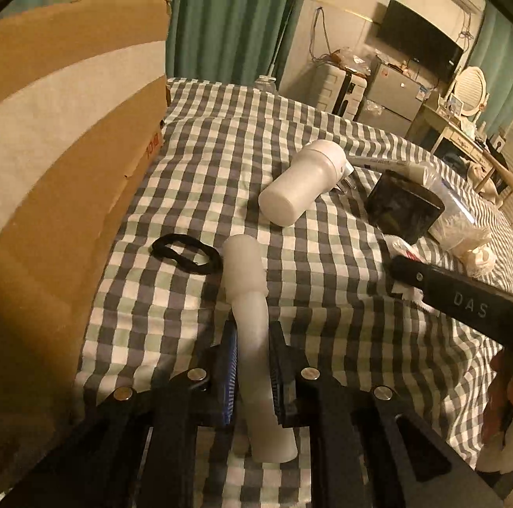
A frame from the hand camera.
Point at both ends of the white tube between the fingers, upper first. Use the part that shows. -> x=239, y=234 and x=268, y=464
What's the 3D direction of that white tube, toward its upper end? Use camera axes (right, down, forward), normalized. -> [-0.13, -0.89, 0.44]
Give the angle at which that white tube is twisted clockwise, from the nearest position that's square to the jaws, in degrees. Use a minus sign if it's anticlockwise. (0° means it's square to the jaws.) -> -9
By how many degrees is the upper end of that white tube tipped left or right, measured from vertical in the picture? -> left by 7°
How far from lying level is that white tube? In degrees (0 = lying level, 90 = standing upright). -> 7°
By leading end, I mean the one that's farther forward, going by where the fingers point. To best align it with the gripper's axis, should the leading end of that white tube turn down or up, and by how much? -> turn it down by 51°
